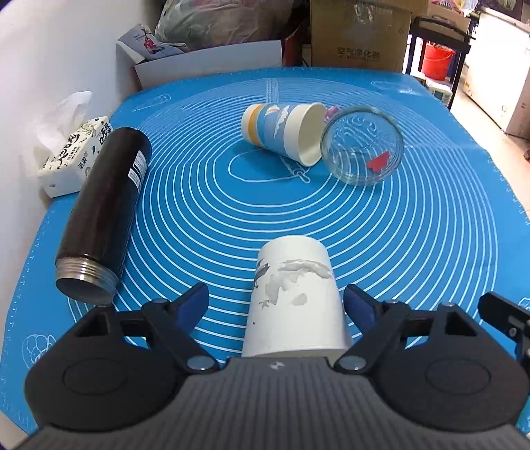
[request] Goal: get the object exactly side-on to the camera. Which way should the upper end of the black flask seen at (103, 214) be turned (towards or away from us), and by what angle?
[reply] turn it 40° towards us
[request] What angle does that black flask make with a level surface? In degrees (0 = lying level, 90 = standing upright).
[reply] 1°
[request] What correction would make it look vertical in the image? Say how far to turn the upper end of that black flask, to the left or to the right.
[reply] turn it 17° left
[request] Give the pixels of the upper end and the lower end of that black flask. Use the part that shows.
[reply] (136, 129) and (83, 302)
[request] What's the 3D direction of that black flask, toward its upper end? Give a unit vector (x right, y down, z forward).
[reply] (-0.12, -0.80, 0.59)
